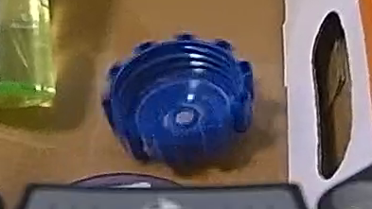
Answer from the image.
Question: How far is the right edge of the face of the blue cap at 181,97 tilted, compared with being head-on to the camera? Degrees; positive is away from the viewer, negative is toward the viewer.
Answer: 0

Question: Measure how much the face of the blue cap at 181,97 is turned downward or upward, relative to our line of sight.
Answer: 31° upward

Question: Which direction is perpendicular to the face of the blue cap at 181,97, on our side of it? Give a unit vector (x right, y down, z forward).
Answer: x=0.01, y=-0.51, z=-0.86

